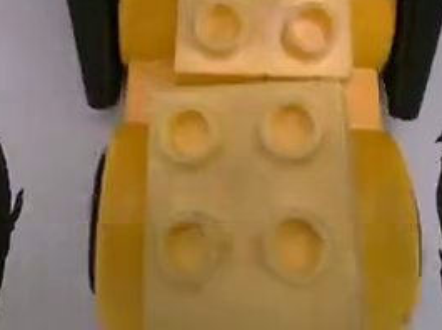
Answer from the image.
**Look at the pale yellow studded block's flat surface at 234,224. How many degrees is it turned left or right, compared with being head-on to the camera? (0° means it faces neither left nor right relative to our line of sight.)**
2 degrees right.

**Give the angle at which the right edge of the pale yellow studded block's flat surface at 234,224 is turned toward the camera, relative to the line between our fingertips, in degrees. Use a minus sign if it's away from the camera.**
-1

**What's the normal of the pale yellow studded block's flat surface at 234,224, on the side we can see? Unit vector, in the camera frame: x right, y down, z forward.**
[0.01, -0.03, -1.00]

